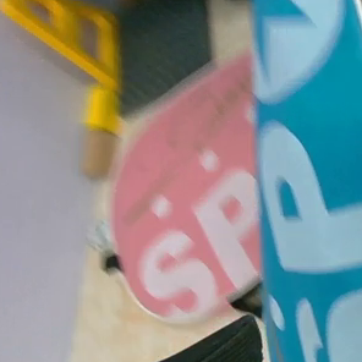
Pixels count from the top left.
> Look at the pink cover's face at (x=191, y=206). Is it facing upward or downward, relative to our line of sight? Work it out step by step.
Normal (right, down, forward): (-0.72, -0.25, -0.65)
Result: Up
